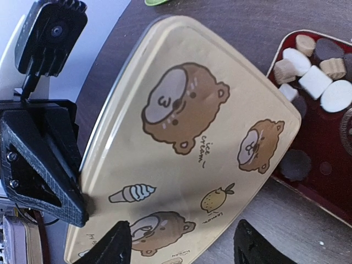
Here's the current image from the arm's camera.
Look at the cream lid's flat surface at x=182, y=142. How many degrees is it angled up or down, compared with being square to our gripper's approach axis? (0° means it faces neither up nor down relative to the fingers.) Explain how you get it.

Normal (right, down, forward): [0.35, 0.43, -0.83]
Fingers: [0.02, -0.41, 0.91]
Result: 4 deg down

